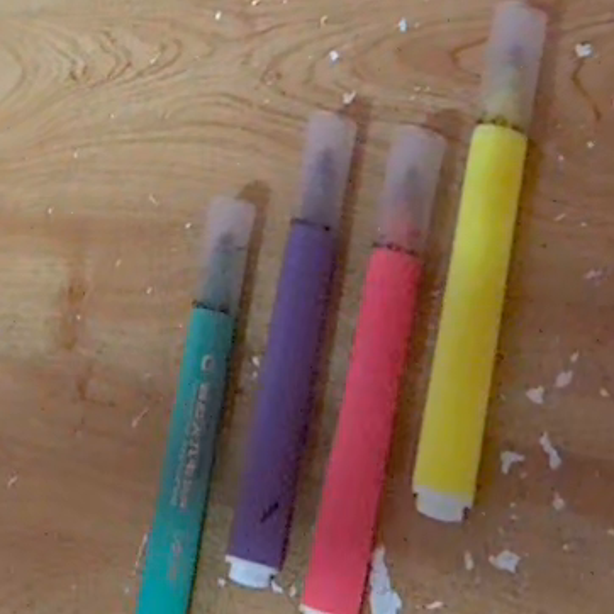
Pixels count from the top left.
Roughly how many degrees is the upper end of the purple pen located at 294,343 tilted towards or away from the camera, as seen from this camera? Away by 8°
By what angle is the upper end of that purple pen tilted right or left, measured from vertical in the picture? Right by 11°
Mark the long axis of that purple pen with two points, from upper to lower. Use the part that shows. 337,113 and 249,587
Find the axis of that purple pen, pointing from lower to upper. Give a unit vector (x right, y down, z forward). [0.20, -0.97, 0.16]
